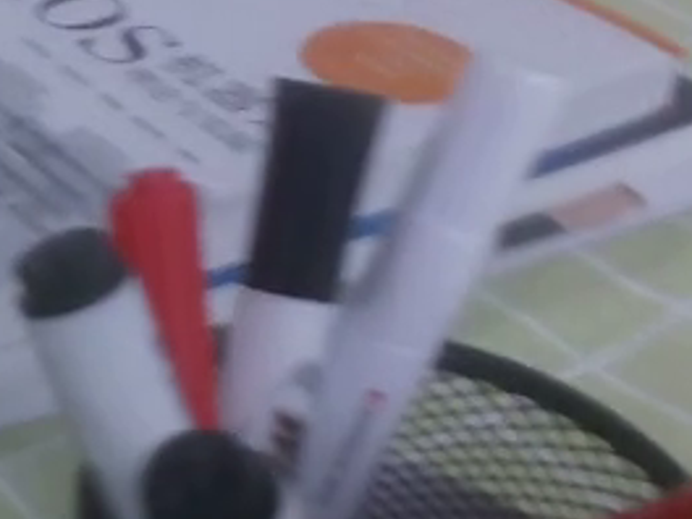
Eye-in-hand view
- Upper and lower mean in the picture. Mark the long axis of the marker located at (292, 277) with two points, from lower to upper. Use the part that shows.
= (255, 464) and (330, 85)
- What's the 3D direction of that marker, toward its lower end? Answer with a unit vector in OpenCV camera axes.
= x=-0.18, y=0.97, z=0.17
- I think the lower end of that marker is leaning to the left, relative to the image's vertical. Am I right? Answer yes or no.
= yes
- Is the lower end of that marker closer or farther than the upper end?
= farther
